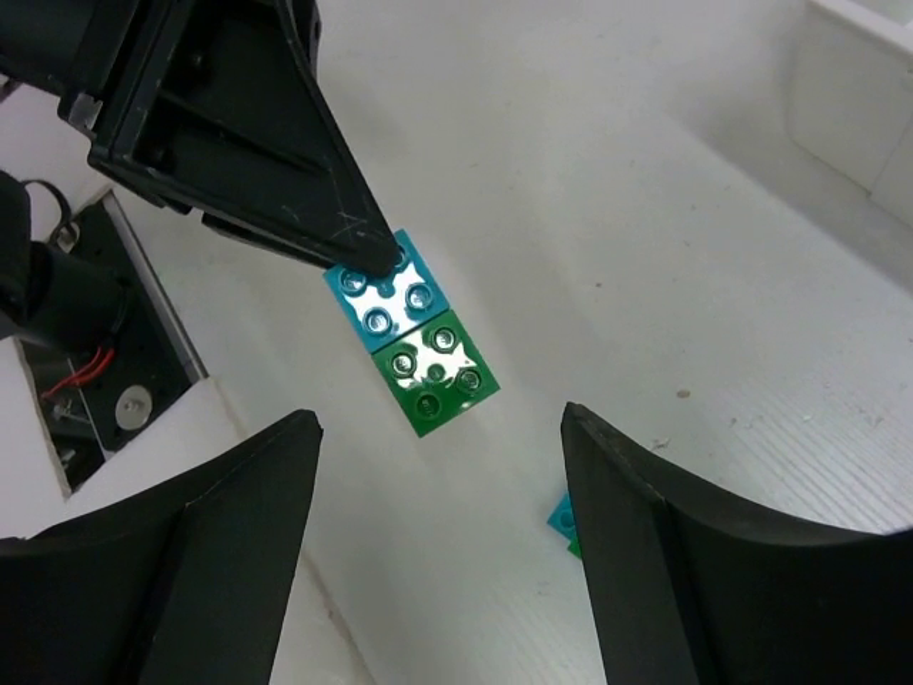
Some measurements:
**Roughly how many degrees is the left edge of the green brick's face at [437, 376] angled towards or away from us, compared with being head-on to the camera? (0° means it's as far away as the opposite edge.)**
2 degrees away from us

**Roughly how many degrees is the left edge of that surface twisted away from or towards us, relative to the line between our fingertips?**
1 degree towards us

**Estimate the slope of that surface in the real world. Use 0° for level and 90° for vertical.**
21 degrees

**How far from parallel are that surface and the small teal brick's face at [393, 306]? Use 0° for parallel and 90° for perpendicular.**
2 degrees

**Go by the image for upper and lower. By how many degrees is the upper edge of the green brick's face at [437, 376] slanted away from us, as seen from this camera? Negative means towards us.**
3

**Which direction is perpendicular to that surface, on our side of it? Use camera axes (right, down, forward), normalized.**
(0.00, -0.12, -0.99)

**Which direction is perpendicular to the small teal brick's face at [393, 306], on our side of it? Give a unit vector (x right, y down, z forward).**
(0.01, -0.09, -1.00)

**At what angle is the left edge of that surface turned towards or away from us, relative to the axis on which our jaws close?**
2 degrees towards us

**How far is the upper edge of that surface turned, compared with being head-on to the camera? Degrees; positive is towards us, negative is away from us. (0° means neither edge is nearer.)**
-9

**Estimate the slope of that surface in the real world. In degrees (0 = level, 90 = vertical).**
23 degrees

